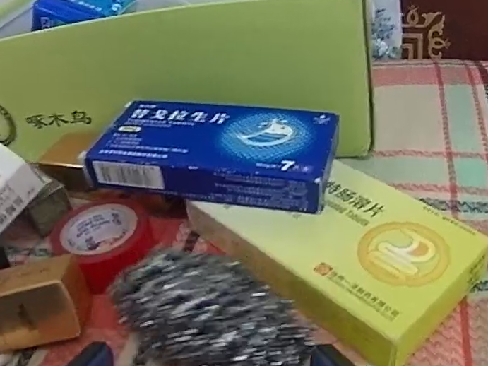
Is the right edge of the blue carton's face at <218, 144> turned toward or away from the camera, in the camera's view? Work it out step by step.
Normal (right, down, forward): x=-0.08, y=-0.80, z=-0.60
Result: Toward the camera
